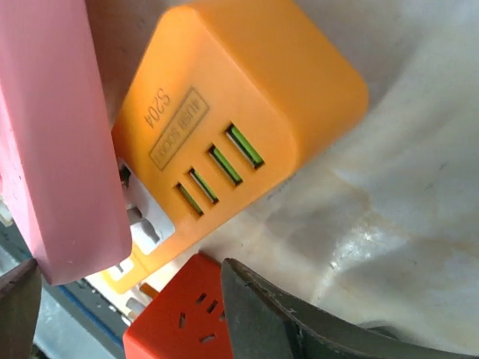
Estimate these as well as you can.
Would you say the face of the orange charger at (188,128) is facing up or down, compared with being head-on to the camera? down
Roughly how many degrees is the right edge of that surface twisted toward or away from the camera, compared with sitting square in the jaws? 47 degrees toward
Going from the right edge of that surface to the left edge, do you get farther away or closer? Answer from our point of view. farther away
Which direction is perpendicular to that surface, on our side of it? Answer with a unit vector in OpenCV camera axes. x=-0.58, y=0.46, z=-0.67
